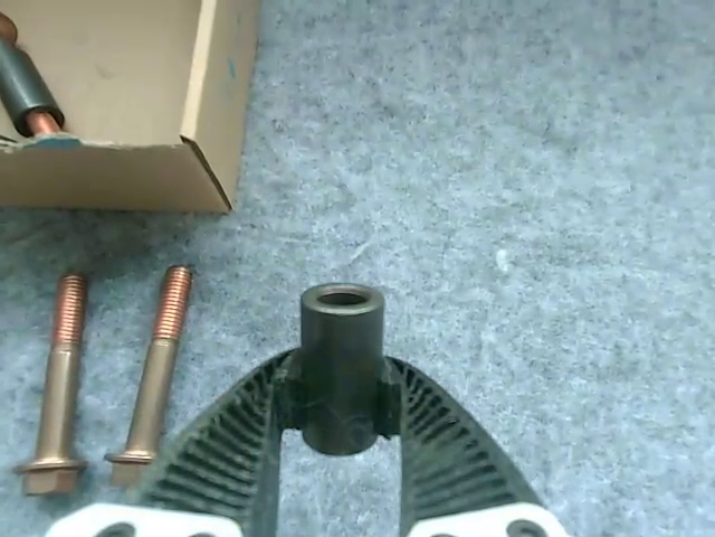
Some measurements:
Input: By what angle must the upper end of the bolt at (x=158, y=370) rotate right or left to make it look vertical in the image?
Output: Turn it 12° left.
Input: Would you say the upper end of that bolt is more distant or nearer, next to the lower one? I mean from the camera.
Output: More distant.
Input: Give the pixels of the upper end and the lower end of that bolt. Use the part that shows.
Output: (x=181, y=266) and (x=132, y=486)
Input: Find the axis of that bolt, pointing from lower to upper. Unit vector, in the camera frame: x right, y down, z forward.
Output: x=0.07, y=-0.92, z=0.39
